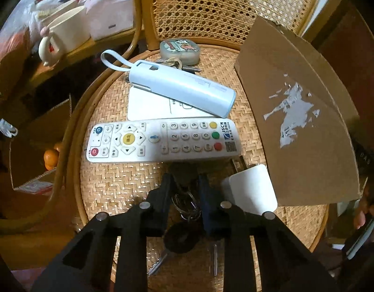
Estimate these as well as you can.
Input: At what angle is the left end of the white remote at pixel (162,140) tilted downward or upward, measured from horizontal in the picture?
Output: Downward by 3 degrees.
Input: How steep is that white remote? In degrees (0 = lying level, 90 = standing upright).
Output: 3 degrees.
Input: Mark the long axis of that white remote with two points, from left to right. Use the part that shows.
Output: (85,145) and (240,136)
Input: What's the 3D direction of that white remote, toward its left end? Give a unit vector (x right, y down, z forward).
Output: (-0.99, 0.06, -0.12)
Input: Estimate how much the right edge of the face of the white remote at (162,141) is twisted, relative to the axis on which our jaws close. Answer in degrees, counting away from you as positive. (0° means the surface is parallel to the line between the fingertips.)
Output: 4
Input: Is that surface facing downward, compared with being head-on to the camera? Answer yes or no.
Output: No.
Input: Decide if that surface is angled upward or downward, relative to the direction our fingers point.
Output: Upward.
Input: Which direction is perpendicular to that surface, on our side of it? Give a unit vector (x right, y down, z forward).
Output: (0.10, -0.35, -0.93)
